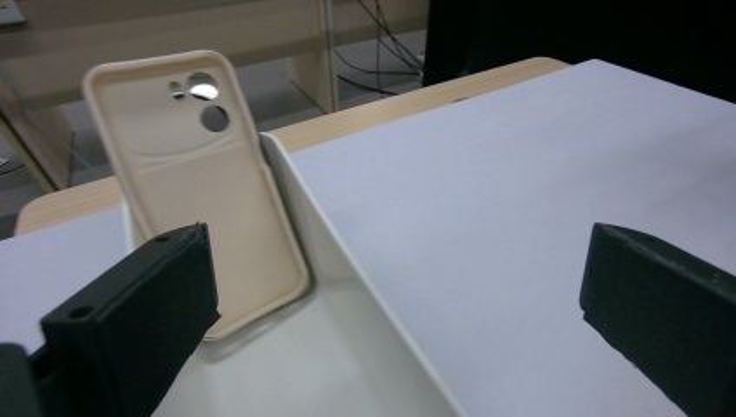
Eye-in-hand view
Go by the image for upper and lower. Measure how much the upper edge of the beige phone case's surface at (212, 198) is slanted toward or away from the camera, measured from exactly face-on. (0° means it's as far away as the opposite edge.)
away by 2 degrees
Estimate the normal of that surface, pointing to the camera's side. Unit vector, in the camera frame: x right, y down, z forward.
[0.41, -0.02, -0.91]
